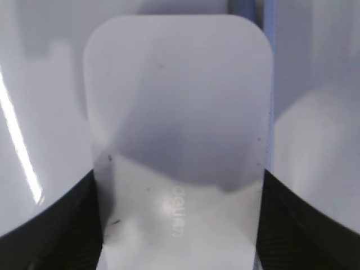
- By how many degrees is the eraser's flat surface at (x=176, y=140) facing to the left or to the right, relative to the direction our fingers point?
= 0 degrees
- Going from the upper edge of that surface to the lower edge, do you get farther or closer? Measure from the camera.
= farther
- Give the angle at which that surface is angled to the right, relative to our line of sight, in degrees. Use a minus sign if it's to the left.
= 1
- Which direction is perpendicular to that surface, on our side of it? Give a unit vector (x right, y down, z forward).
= [0.02, 0.32, -0.95]
